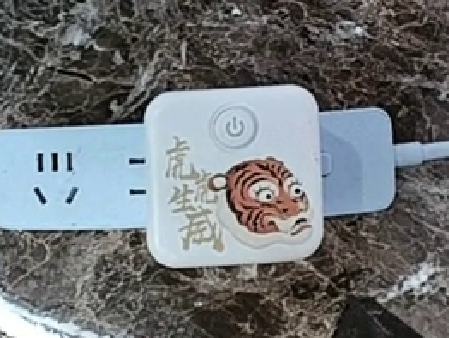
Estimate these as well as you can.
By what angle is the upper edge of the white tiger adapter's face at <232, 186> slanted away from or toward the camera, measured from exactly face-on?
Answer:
toward by 2°
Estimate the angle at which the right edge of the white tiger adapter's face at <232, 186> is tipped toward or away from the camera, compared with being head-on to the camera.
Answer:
away by 4°
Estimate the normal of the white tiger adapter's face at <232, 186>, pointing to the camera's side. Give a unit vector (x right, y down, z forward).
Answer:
(0.06, 0.00, -1.00)
